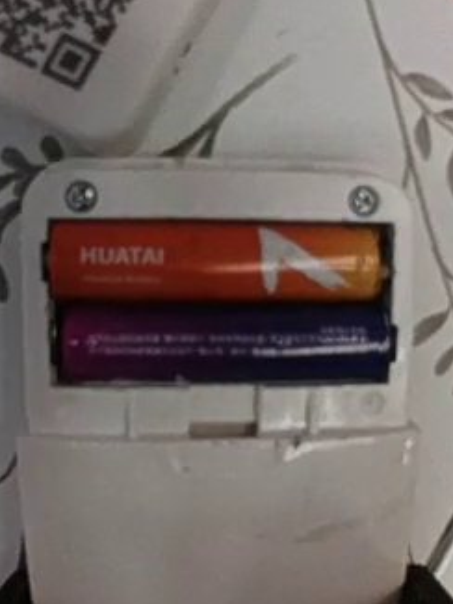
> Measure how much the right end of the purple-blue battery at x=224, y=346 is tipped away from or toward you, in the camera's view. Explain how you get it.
Ends: right x=392, y=345; left x=56, y=343
Axis, left to right (right, down, forward): [1.00, 0.01, 0.09]
Result: Away from me by 5°
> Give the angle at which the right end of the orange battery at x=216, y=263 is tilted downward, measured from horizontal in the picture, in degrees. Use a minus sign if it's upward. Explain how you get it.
Ends: right x=383, y=264; left x=48, y=263
Result: 0
